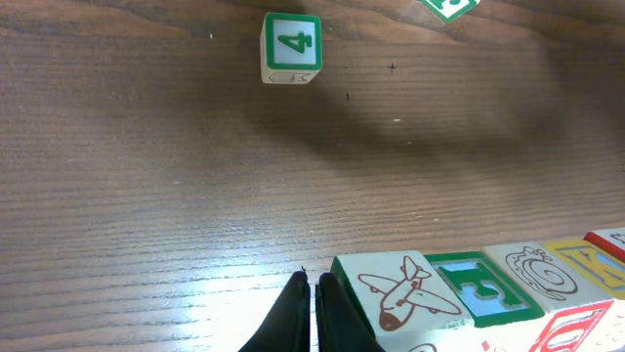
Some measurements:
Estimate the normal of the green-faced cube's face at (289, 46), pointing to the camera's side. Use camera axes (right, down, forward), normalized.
(0.23, 0.07, -0.97)
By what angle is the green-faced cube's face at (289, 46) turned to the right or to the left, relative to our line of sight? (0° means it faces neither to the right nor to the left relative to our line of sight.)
To the right by 10°
